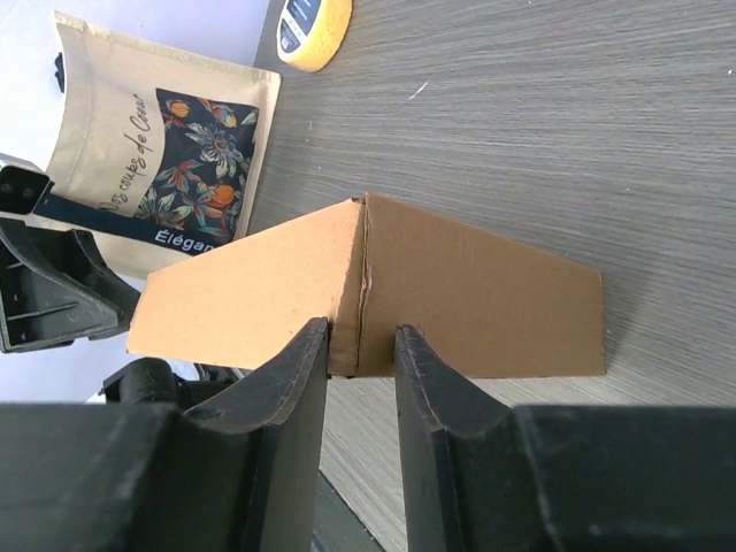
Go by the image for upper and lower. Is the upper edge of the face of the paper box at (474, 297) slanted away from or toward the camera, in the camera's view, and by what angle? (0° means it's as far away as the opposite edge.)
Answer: away by 3°
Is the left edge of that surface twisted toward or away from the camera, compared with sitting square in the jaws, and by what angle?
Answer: toward by 40°
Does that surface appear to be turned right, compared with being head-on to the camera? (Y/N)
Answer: Y
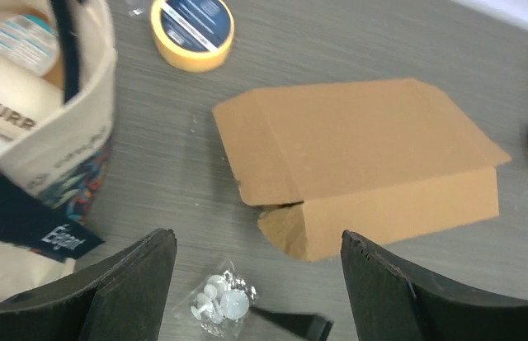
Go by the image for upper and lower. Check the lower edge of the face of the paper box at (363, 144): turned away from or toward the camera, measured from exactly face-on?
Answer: toward
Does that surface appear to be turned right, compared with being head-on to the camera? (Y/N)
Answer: Y
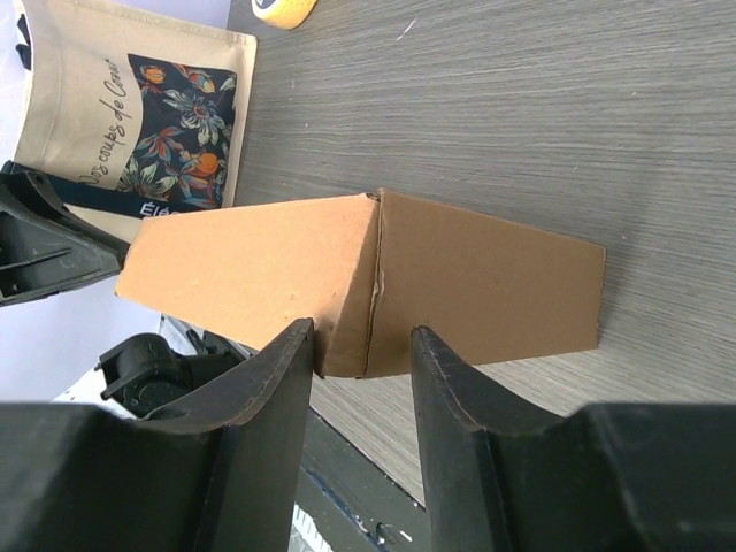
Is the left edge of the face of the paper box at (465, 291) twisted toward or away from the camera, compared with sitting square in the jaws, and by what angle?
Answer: toward by 41°
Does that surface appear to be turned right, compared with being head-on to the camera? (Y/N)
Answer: Y
